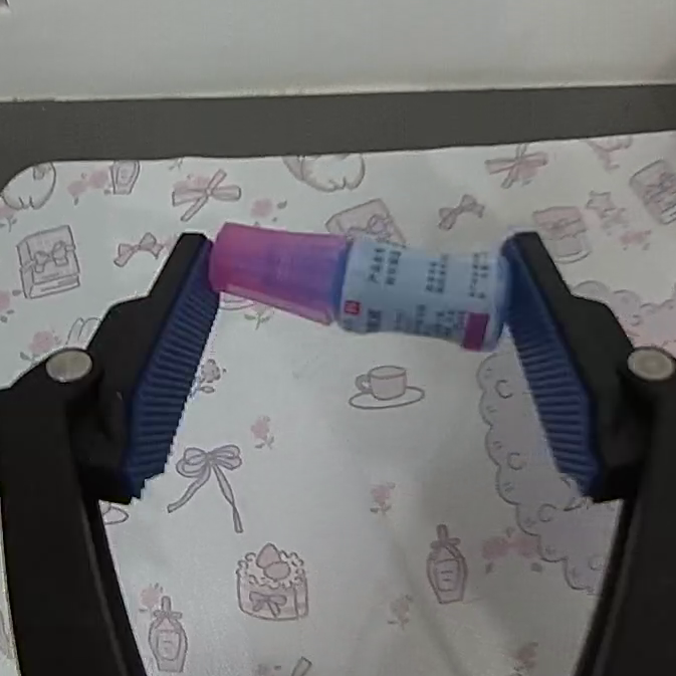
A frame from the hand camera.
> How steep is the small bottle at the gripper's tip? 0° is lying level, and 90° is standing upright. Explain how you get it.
Ends: right (x=505, y=310); left (x=211, y=254)
Axis, left to right (right, down, forward): [0.96, 0.21, -0.20]
Up: [0.01, -0.32, -0.95]
Result: 8 deg.
